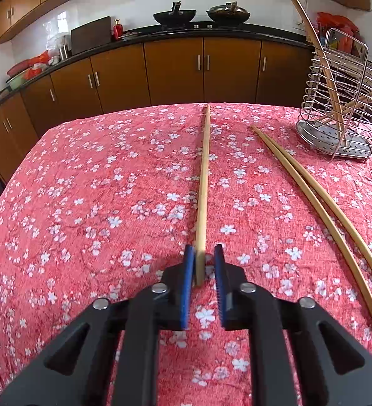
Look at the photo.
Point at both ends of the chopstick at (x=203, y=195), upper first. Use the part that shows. (x=208, y=104) and (x=198, y=285)
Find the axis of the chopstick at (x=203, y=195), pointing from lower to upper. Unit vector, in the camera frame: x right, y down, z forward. x=0.10, y=-0.77, z=0.62
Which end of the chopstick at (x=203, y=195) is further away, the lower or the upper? the upper end
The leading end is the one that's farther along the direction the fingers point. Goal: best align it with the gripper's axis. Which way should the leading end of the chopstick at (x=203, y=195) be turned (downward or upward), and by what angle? turn it 36° downward
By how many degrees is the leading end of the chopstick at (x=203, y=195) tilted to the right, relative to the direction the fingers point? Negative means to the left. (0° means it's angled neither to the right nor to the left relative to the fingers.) 3
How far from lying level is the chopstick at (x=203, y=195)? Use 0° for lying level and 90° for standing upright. 1°
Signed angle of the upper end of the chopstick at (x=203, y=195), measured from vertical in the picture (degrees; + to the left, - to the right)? -3
